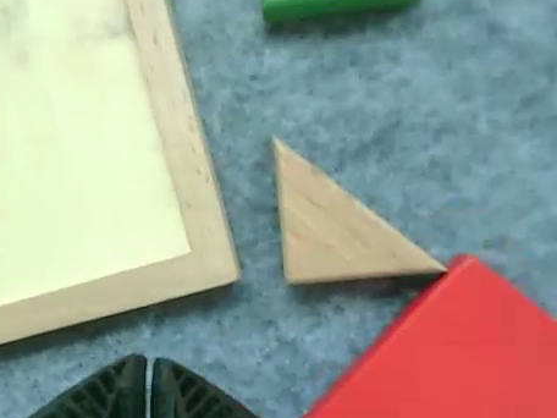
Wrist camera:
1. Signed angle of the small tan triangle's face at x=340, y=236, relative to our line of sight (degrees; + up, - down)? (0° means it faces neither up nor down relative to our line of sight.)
3
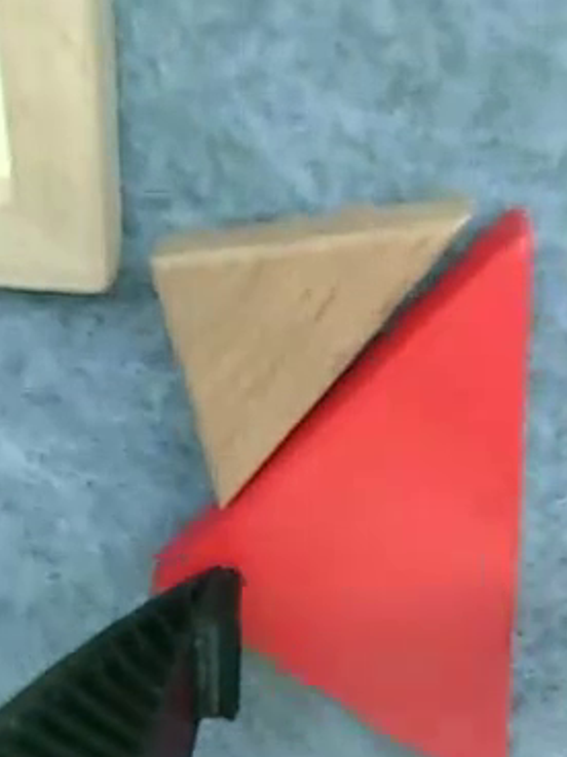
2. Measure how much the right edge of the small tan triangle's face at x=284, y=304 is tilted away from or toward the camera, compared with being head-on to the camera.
toward by 5°
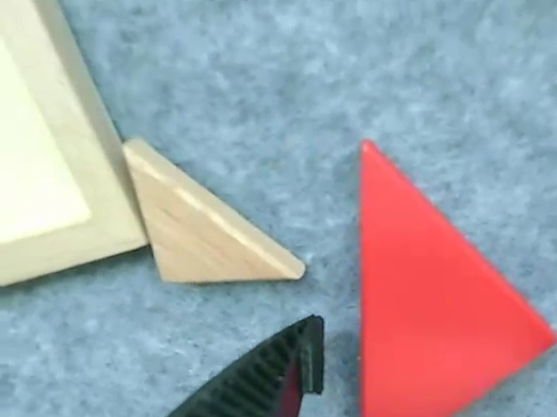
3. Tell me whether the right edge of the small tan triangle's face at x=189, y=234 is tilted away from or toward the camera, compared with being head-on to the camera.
toward
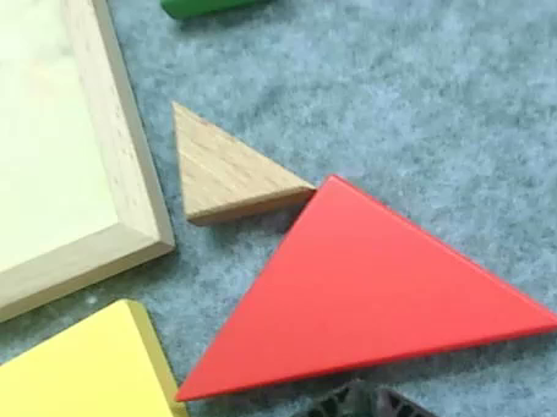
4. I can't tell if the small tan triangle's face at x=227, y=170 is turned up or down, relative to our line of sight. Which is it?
up
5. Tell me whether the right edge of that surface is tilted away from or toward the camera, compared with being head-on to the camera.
toward
